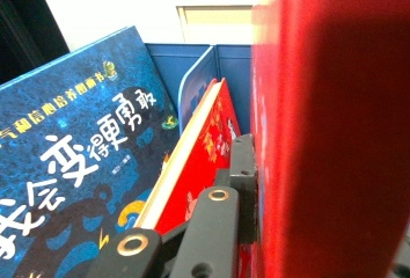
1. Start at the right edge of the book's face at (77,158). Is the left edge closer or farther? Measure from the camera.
Closer.
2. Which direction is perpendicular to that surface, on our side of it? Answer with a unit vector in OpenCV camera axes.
[0.86, -0.01, -0.51]
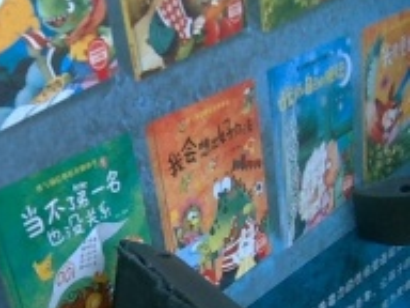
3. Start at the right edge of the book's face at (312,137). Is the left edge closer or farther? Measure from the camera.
Closer.
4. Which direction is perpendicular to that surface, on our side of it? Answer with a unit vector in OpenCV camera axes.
[0.75, -0.01, -0.66]
